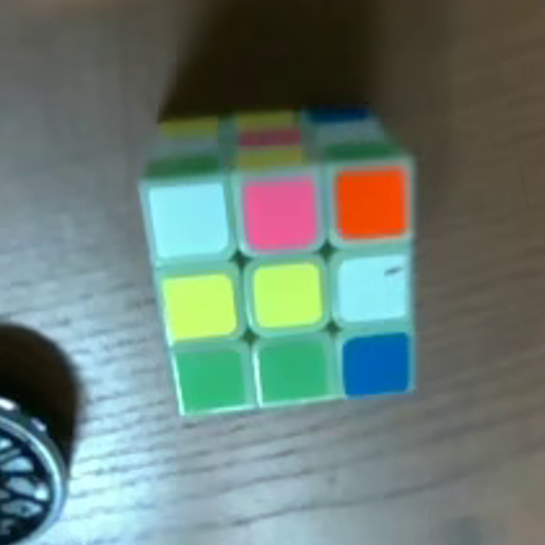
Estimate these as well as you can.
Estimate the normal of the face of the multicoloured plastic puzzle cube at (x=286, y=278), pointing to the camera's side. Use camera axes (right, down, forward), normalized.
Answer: [0.08, 0.36, -0.93]
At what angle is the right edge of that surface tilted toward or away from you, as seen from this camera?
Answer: 6 degrees away
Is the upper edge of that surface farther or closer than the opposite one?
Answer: closer
